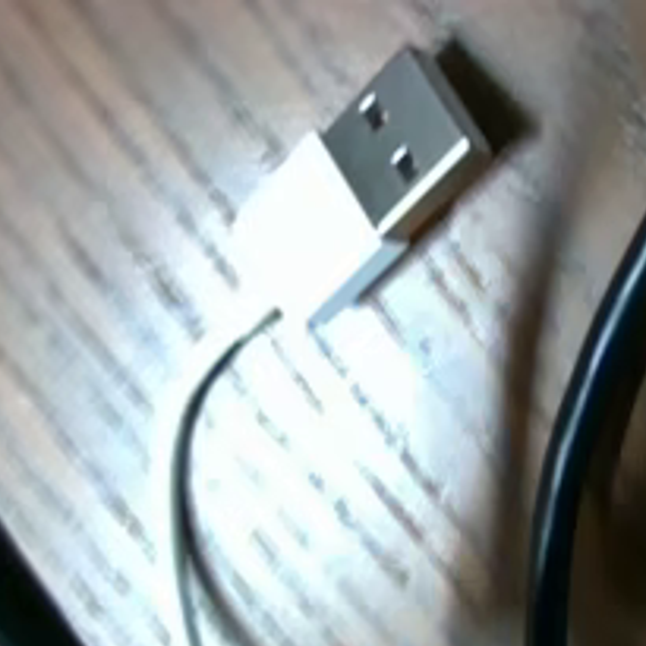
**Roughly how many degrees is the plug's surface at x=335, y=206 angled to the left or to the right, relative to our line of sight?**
31 degrees to the left

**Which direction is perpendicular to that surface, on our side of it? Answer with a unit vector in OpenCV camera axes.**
(-0.53, 0.09, -0.84)

